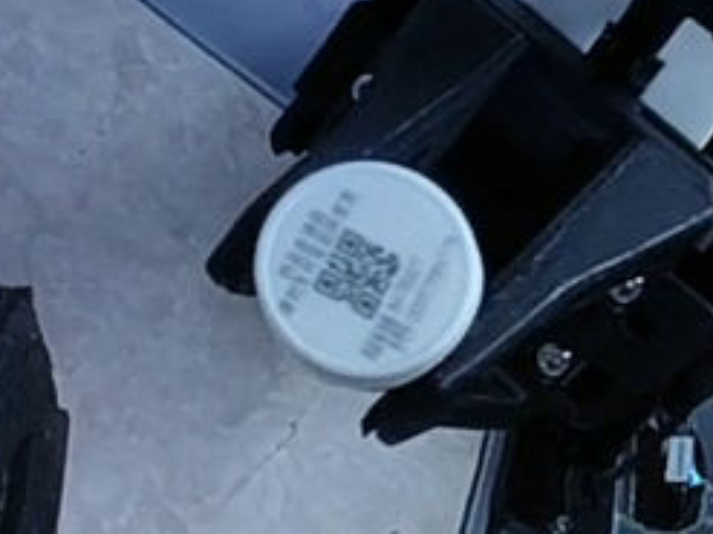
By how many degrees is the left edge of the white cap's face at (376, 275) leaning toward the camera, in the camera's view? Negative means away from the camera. 7
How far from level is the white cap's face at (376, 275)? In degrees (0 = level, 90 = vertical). 38°
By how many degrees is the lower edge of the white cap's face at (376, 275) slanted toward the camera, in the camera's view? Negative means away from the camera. 16
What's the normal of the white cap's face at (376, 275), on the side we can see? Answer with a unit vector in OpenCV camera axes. x=0.10, y=-0.28, z=-0.95
